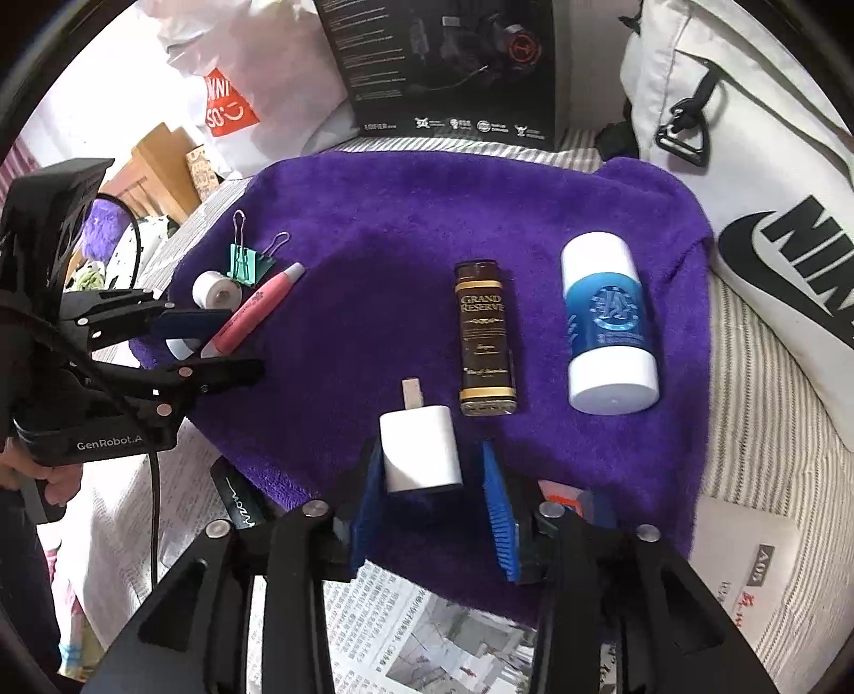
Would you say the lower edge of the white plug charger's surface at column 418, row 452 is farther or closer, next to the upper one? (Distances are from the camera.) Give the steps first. Normal (right, down, forward): [-0.21, -0.50, -0.84]
Result: Closer
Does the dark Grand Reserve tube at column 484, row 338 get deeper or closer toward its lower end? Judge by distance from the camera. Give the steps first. Ends: lower column 490, row 416; upper column 476, row 260
Axis, upper to lower (right, down, forward): [-0.01, 0.87, -0.49]
Result: Closer
